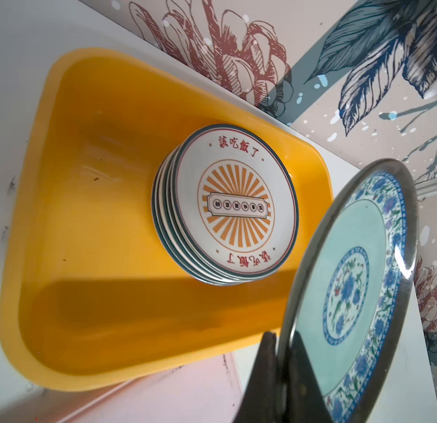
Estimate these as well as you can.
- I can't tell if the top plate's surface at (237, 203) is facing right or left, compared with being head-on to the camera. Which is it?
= Right.
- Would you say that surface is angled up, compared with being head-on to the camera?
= Yes.
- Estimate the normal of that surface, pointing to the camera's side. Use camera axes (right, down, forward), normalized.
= (0.48, -0.27, -0.83)
